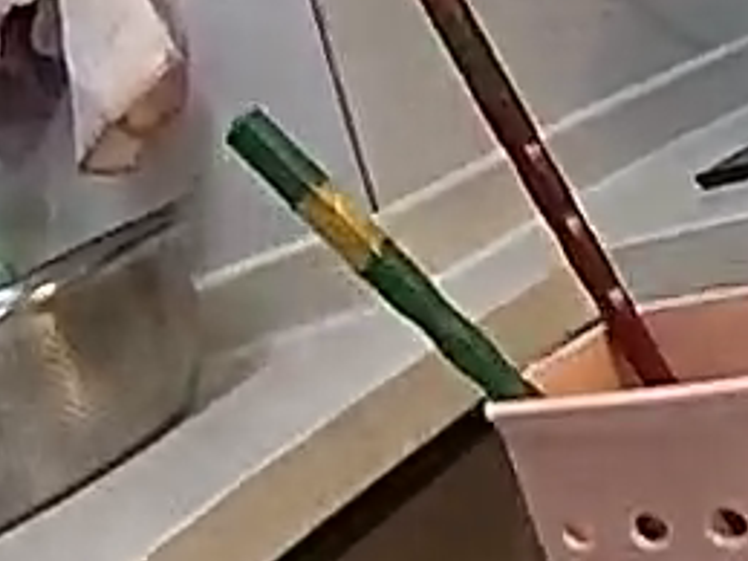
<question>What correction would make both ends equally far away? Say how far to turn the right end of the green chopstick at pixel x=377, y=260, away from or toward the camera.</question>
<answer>turn it 2° toward the camera</answer>
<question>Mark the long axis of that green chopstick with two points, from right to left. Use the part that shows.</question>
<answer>x=524, y=403 and x=233, y=119</answer>
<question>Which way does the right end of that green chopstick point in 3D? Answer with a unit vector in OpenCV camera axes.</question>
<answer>x=0.72, y=0.69, z=0.05</answer>
